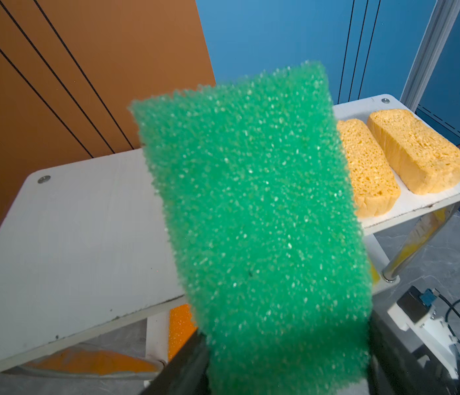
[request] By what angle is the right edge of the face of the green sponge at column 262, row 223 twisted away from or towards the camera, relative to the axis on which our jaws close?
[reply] 9 deg away
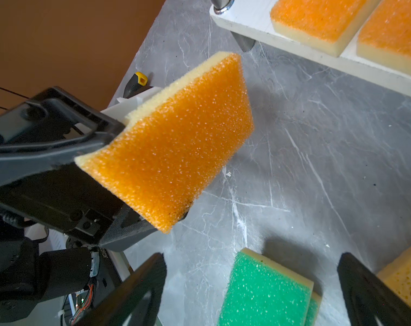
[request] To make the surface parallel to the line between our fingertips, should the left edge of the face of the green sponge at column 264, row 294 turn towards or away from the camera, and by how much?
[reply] Turn it 24 deg towards the camera
